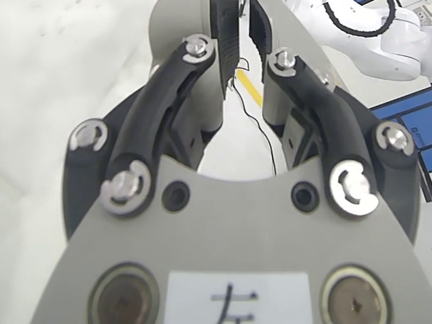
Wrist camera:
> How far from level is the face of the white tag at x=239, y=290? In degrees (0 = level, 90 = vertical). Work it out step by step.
Normal (right, down, forward): (-0.02, -0.46, -0.89)
Up: (0.84, -0.19, -0.52)
Result: 58°.
